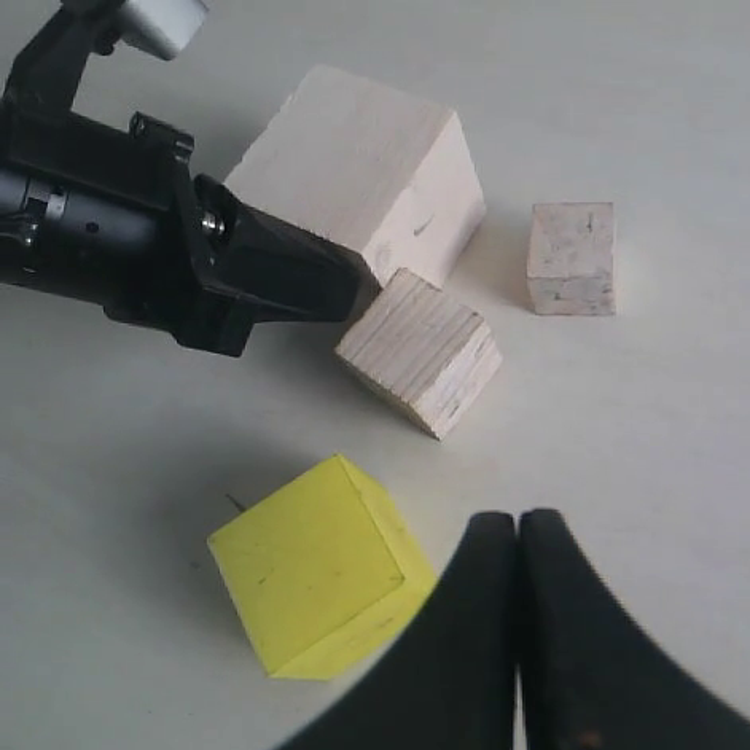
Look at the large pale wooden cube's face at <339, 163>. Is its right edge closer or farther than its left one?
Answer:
closer
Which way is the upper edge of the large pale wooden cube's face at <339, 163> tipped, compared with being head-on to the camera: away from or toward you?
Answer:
away
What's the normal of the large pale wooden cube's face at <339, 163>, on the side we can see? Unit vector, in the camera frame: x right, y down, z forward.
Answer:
(-0.30, -0.39, -0.87)
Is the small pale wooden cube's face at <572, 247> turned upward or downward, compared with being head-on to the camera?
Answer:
up
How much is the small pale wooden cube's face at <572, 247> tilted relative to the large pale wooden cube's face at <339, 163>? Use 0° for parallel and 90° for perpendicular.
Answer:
3 degrees
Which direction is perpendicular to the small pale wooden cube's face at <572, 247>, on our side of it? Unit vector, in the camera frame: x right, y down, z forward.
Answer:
(-0.30, -0.35, -0.89)
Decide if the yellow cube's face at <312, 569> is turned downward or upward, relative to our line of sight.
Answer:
up
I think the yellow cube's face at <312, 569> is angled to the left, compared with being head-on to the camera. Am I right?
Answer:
yes
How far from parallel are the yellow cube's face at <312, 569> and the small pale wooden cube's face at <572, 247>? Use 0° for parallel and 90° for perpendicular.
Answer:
2 degrees
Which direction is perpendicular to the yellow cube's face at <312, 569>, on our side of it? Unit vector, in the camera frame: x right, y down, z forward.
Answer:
(-0.32, -0.37, -0.87)
